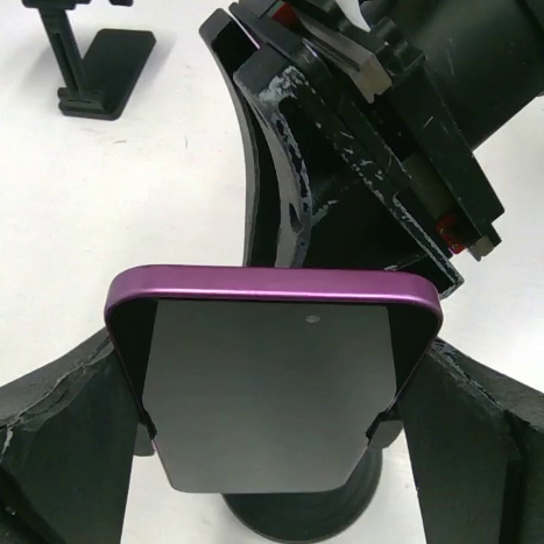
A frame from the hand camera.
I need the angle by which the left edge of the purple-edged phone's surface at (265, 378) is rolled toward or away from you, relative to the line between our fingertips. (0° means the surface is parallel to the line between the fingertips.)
1 degree toward

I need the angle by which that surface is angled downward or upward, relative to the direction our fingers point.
3 degrees up

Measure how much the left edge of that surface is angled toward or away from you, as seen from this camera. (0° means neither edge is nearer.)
0 degrees

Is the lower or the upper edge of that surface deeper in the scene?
lower

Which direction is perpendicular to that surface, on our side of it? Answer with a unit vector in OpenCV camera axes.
(0.01, 0.73, -0.68)

